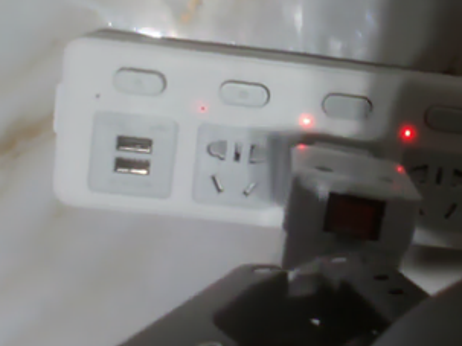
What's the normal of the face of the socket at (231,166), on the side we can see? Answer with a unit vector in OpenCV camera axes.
(-0.07, 0.29, -0.95)
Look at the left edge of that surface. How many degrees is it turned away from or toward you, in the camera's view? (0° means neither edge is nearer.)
away from me by 4 degrees
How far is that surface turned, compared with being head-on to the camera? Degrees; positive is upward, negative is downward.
-16
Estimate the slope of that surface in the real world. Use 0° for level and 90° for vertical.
2 degrees
